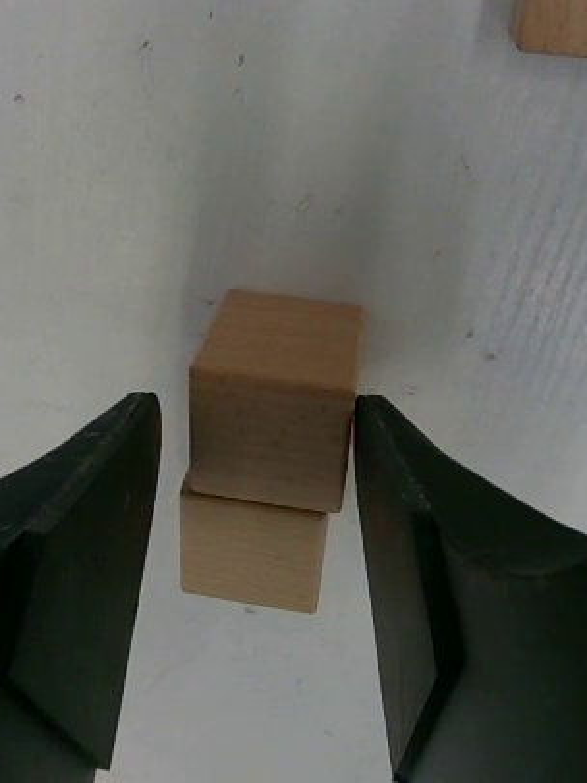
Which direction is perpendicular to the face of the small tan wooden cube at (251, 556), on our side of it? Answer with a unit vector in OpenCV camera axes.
[-0.12, 0.51, -0.85]
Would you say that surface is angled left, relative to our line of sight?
Yes
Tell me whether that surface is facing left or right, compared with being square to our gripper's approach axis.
Left
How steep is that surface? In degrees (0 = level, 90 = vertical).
4°
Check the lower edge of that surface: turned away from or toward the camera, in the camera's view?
Away from the camera
